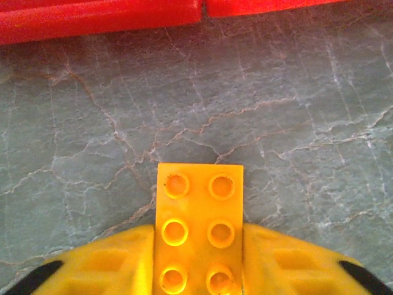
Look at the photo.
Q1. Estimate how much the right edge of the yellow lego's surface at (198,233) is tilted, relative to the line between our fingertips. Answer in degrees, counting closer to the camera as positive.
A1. 2

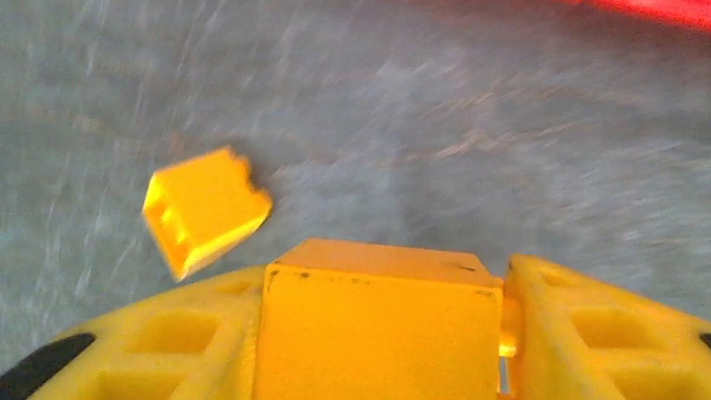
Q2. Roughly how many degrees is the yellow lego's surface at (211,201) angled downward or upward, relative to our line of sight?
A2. 26 deg upward

